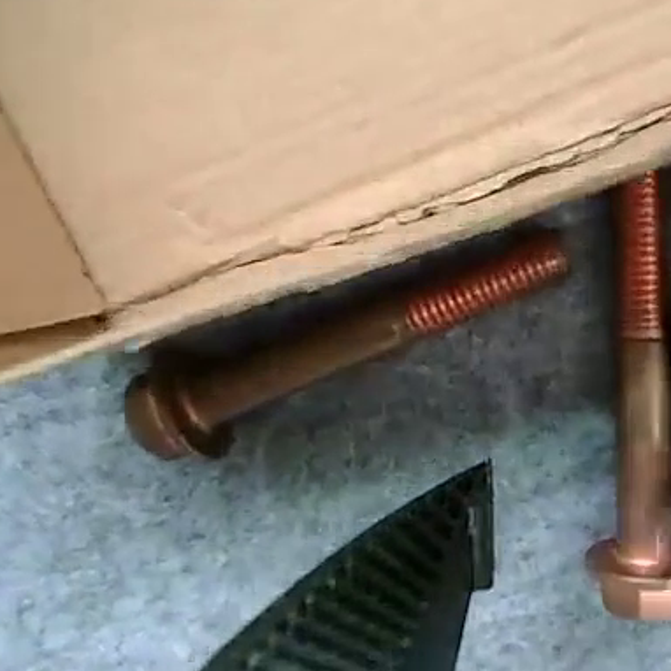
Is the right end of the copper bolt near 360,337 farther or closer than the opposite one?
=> closer
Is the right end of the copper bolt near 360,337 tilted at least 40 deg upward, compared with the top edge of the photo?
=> no
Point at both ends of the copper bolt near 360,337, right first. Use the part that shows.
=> 566,254 and 130,429
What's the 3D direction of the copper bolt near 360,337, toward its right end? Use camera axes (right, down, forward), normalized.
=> x=0.89, y=-0.37, z=-0.28
